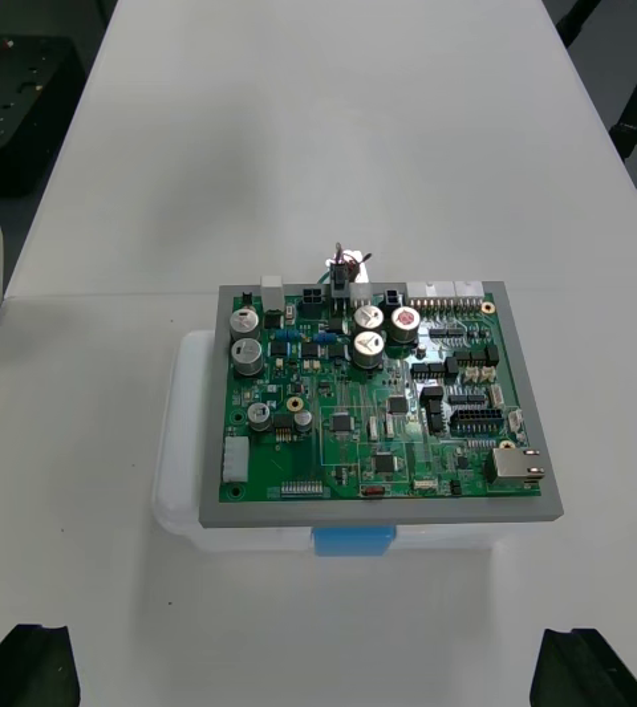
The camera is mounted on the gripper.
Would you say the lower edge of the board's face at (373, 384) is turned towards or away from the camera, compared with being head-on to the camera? towards the camera
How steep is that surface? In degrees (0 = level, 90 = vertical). 2 degrees
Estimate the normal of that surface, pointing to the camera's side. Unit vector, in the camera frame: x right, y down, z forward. [0.00, -0.54, -0.84]
